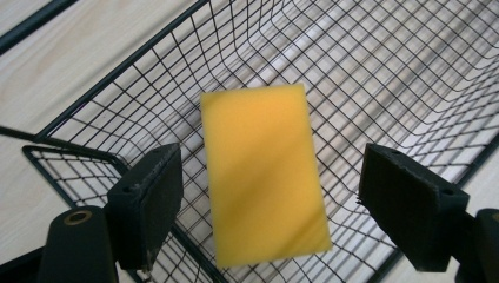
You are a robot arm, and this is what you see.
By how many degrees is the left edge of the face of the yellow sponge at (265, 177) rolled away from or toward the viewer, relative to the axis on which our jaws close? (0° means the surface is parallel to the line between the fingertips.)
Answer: Toward by 1°.
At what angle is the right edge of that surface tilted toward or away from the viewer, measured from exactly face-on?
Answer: Away by 5°.
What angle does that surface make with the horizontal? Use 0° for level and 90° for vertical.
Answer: 1°.
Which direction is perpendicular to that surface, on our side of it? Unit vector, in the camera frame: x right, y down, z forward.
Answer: x=0.02, y=-0.17, z=-0.99
